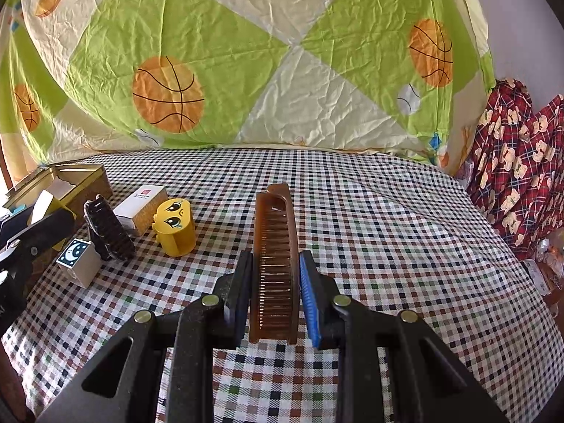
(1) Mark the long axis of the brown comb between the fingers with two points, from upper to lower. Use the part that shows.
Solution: x=275, y=183 and x=276, y=343
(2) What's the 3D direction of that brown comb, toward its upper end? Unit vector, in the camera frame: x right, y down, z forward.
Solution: (-0.02, -0.84, 0.54)
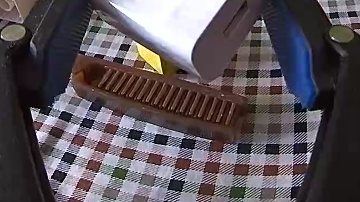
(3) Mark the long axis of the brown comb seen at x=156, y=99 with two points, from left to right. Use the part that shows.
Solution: x=71, y=69 and x=244, y=120
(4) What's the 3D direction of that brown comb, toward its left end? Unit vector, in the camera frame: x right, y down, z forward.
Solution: (-0.92, -0.27, 0.28)
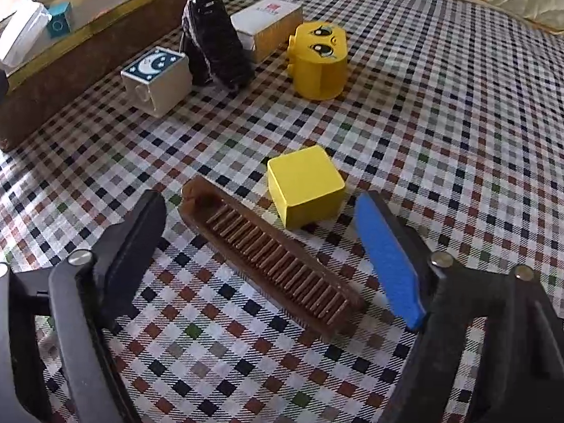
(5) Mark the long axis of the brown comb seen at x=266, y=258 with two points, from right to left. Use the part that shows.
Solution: x=353, y=322 and x=184, y=185
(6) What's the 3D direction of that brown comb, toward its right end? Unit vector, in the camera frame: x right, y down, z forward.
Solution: (0.76, 0.58, -0.30)
